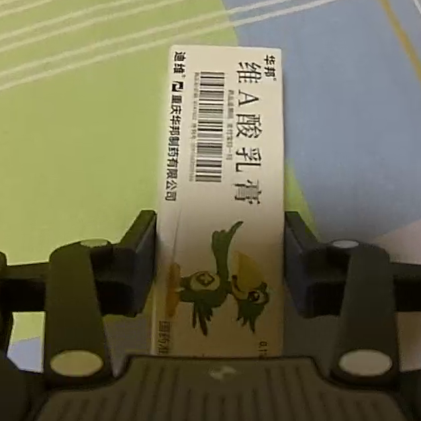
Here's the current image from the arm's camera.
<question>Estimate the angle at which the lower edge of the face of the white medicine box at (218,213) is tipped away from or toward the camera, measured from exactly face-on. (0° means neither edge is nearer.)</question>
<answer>6 degrees toward the camera.</answer>
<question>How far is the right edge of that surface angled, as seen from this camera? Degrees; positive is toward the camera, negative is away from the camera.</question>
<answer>-2</answer>
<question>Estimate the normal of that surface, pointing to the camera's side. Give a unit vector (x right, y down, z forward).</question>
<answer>(0.01, -0.11, -0.99)</answer>
